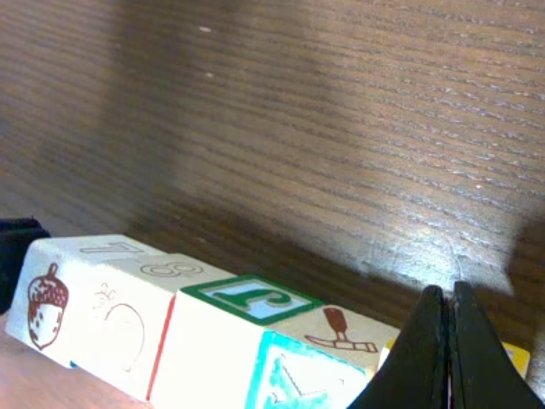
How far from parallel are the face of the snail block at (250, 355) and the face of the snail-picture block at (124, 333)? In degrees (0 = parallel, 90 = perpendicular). 1°.
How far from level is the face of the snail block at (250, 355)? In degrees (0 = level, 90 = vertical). 2°.
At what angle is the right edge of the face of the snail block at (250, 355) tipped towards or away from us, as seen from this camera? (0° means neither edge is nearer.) Towards by 41°.
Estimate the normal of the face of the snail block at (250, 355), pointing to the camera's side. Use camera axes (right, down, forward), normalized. [-0.62, -0.06, -0.78]
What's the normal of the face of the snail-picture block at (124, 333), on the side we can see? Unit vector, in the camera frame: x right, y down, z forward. [-0.61, -0.05, -0.79]
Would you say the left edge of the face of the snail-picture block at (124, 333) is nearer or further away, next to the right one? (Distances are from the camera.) Further away.
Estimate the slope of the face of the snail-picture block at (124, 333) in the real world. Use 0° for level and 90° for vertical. 2°.
